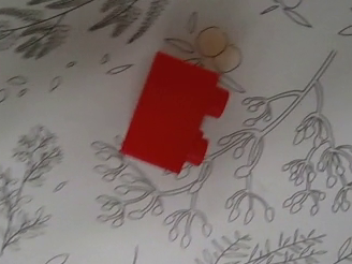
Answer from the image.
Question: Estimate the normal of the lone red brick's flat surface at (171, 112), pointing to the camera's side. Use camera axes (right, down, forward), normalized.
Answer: (0.01, 0.14, -0.99)

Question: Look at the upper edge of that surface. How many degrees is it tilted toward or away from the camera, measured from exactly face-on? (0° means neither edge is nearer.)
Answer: Toward the camera by 5 deg

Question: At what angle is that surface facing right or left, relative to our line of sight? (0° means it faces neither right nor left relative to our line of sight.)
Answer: 0 deg

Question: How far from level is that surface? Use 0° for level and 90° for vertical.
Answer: 1 deg

